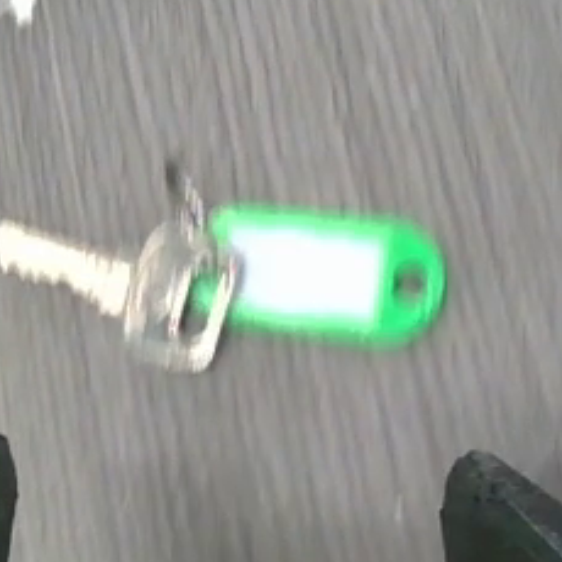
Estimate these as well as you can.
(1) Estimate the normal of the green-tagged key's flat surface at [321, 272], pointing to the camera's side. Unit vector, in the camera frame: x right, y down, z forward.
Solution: (-0.24, -0.24, -0.94)
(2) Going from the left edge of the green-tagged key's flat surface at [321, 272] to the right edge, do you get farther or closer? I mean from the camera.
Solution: closer
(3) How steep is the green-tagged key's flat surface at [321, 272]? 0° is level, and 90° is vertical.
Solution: 3°
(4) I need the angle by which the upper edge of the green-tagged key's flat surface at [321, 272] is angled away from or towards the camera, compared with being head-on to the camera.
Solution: away from the camera by 15°
